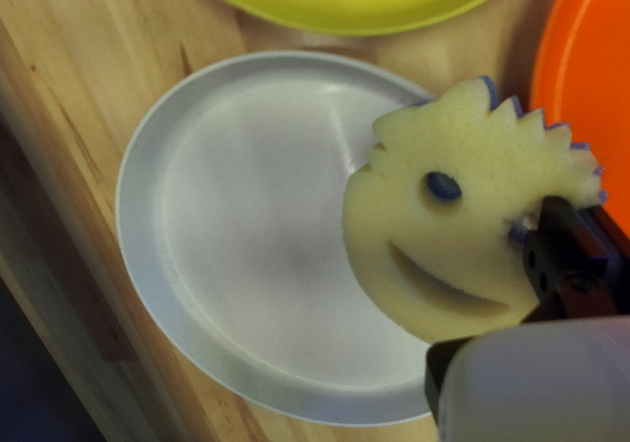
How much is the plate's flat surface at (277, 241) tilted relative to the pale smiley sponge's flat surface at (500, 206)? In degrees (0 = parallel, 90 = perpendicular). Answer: 6°.
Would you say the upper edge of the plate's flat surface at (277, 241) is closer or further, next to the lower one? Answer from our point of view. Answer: Closer.
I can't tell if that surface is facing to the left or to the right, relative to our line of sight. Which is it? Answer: To the left.
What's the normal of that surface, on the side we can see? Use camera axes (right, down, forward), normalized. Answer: (-0.31, 0.39, -0.87)
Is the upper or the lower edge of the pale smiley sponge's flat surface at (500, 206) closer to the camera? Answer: The upper edge.
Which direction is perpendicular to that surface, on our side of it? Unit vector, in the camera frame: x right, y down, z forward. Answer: (-0.40, 0.39, -0.83)
